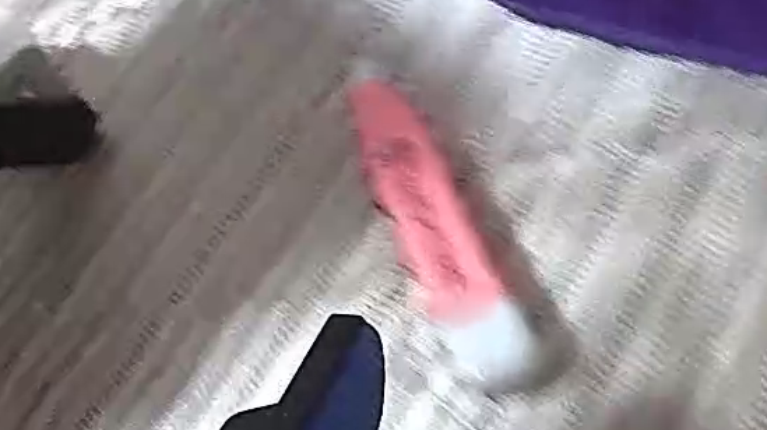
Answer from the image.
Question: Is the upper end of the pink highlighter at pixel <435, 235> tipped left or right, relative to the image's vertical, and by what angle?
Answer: Left by 25 degrees

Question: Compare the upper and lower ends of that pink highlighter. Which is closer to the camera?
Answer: Lower

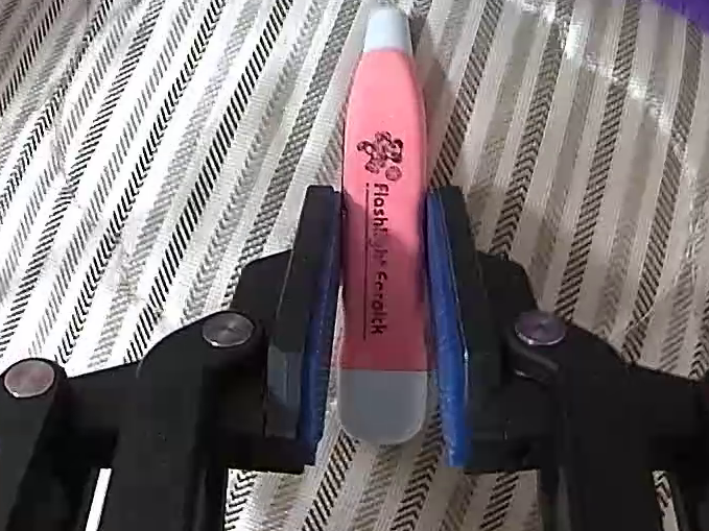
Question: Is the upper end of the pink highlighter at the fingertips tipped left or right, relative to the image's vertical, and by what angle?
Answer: 0 degrees

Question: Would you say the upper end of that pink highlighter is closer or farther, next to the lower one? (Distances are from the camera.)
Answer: Farther

